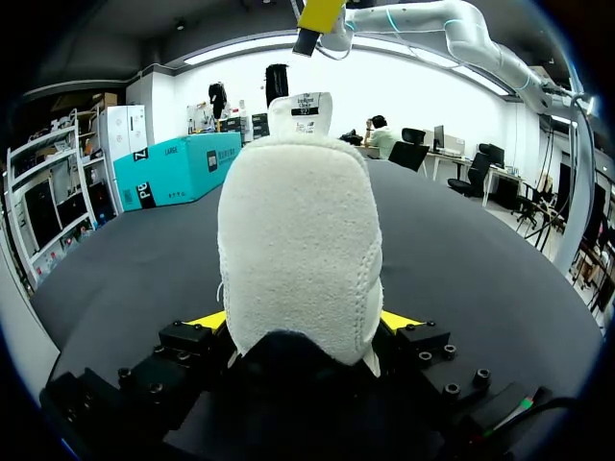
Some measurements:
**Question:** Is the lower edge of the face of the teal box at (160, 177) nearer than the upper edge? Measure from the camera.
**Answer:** No

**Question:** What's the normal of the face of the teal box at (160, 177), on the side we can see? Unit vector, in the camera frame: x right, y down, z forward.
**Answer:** (0.02, 0.47, -0.88)

